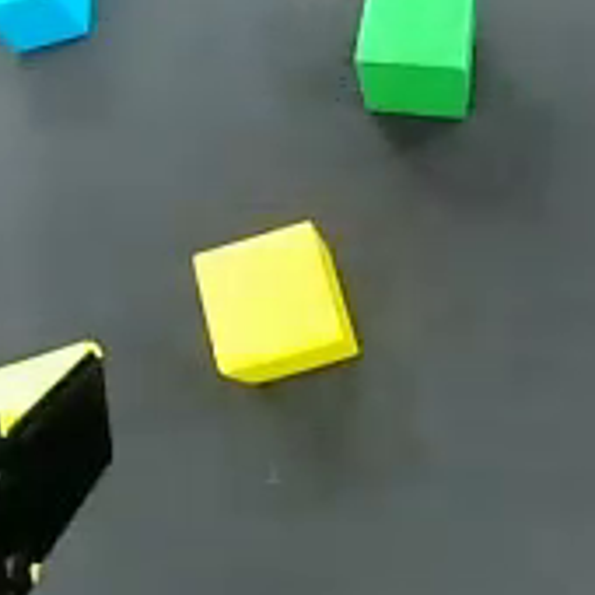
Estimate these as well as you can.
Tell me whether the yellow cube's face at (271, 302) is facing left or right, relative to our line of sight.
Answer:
Left
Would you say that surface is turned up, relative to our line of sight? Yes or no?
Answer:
Yes
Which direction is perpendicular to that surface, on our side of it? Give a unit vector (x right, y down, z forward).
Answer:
(-0.19, -0.23, -0.95)
